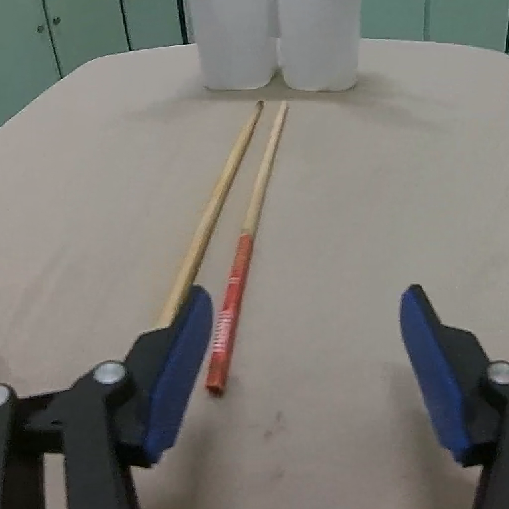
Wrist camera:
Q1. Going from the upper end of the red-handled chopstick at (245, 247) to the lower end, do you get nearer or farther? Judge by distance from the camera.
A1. nearer

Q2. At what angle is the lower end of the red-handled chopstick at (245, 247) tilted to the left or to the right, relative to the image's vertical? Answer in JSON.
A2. {"direction": "left", "degrees": 14}

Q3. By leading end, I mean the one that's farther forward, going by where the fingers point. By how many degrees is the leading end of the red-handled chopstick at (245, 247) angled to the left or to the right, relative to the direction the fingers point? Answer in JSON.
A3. {"direction": "right", "degrees": 3}

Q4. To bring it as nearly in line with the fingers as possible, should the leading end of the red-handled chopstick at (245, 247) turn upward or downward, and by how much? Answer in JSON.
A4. {"turn": "down", "degrees": 21}

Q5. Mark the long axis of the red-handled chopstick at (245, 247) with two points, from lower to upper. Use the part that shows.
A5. (211, 394) and (284, 101)

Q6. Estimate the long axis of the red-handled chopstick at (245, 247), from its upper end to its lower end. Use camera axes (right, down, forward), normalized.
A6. x=-0.15, y=0.69, z=-0.70

